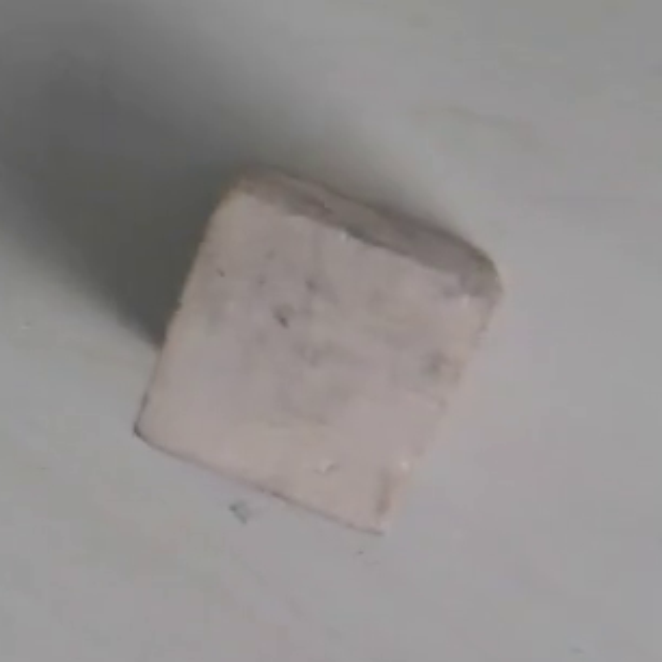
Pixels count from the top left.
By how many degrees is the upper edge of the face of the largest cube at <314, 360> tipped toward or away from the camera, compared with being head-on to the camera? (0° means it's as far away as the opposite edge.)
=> Toward by 12°.
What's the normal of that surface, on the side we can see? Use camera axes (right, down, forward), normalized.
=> [-0.11, 0.18, -0.98]
